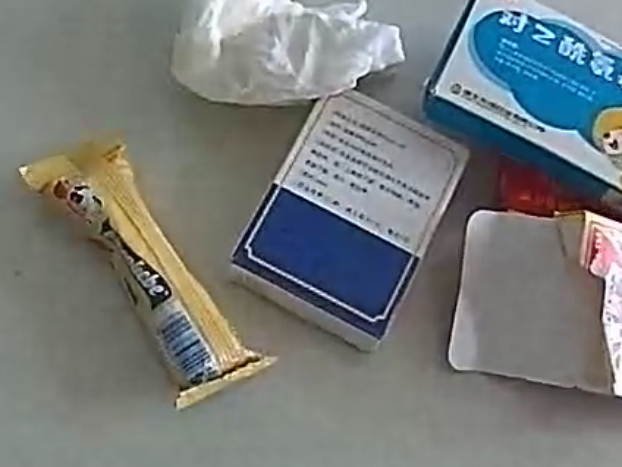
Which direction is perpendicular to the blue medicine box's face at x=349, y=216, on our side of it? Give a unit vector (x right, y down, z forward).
x=0.13, y=-0.33, z=-0.94
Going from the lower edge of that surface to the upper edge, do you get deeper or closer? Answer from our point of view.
Deeper.
